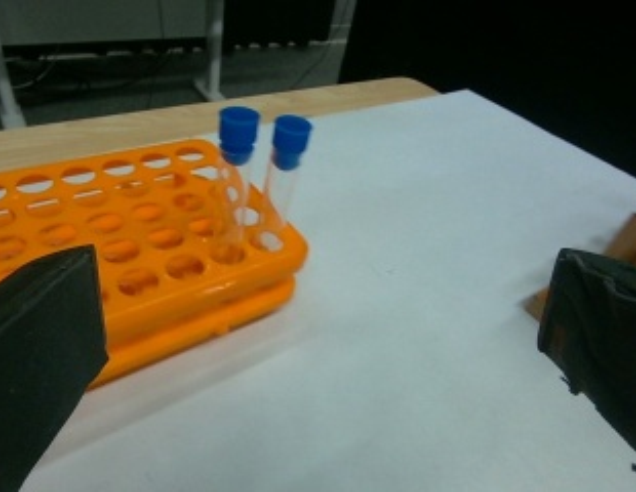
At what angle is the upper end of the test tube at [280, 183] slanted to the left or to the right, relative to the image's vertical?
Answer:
12 deg to the right.
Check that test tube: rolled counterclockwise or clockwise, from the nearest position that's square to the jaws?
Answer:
Clockwise.
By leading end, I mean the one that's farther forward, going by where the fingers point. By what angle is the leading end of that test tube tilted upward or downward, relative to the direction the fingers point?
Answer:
61 deg downward.
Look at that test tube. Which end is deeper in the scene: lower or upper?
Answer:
The lower end.
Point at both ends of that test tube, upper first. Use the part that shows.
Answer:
[295, 115] and [266, 249]
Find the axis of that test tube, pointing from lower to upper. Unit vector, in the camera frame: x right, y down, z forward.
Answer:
x=0.23, y=-0.68, z=-0.69
